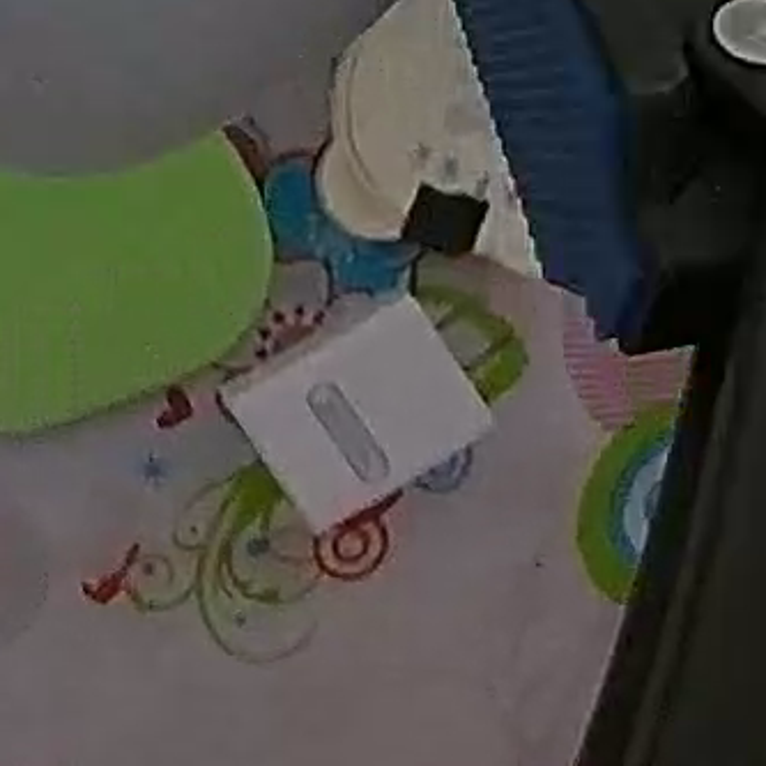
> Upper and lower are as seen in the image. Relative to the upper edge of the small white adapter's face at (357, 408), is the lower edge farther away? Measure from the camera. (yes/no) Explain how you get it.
Normal (right, down, forward): [0.26, 0.13, -0.96]
Result: yes
